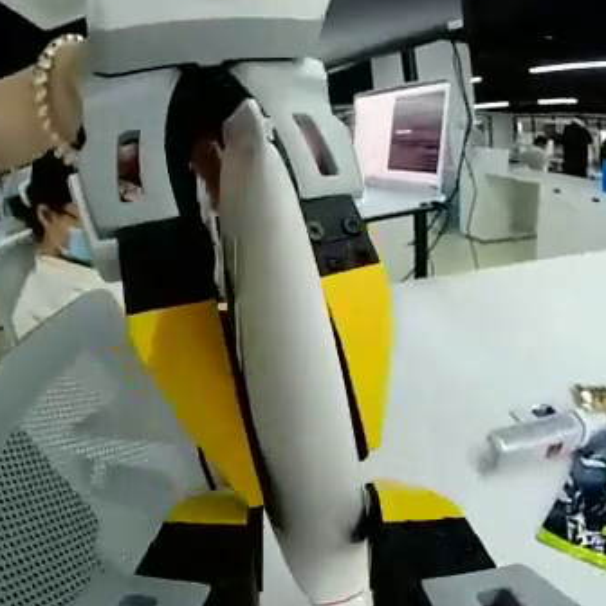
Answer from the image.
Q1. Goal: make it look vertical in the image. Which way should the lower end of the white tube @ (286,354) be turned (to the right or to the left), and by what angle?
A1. turn it 11° to the left

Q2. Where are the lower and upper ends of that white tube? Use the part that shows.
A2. (338,602) and (245,102)

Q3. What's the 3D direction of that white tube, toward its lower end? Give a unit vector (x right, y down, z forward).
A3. x=0.17, y=0.98, z=0.05

